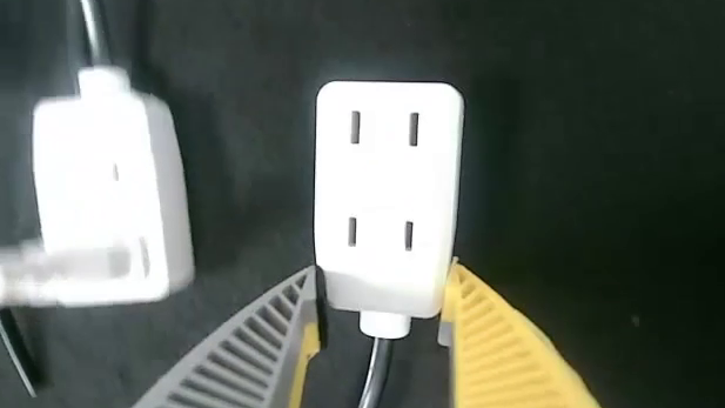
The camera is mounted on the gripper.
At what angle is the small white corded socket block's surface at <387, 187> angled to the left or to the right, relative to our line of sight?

11° left

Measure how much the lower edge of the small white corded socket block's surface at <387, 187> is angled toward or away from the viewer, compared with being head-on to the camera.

6° away

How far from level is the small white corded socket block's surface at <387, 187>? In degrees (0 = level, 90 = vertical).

0°

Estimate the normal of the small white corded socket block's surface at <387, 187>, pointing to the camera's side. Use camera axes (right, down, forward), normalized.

x=-0.24, y=0.12, z=-0.96

